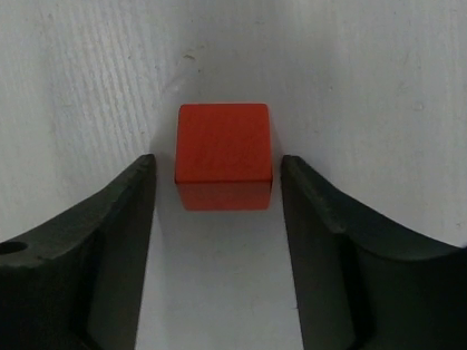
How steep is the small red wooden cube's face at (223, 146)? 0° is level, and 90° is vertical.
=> 39 deg
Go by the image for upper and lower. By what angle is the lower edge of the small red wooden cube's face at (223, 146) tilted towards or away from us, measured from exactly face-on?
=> towards by 21 deg
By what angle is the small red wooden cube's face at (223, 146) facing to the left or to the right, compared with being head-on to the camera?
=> left by 4 deg
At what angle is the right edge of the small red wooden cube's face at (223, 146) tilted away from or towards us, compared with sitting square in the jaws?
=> towards by 3 deg
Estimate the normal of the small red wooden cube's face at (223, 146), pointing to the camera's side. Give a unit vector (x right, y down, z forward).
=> x=-0.04, y=-0.29, z=-0.96
